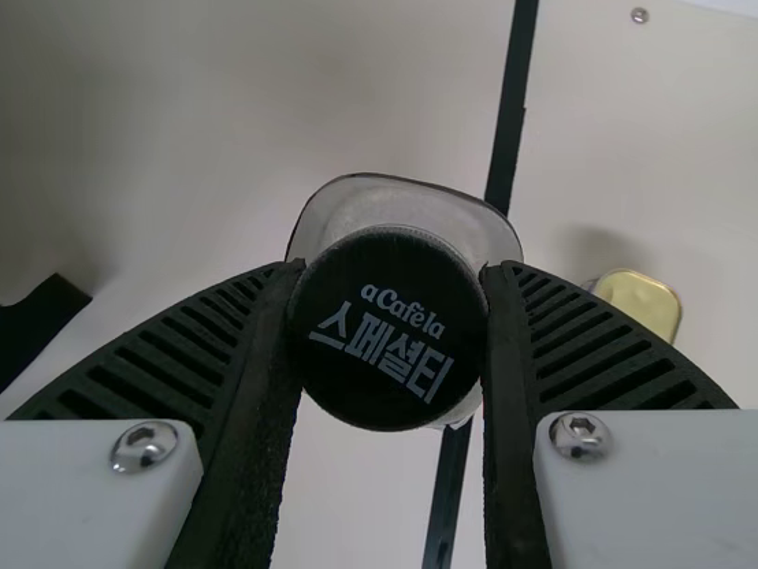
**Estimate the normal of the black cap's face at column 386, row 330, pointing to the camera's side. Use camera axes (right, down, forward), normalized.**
(-0.13, 0.17, -0.98)

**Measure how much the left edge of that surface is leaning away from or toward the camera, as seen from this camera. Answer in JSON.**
{"direction": "away", "degrees": 7}

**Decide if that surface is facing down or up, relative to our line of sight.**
down

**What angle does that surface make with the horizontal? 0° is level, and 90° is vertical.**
16 degrees

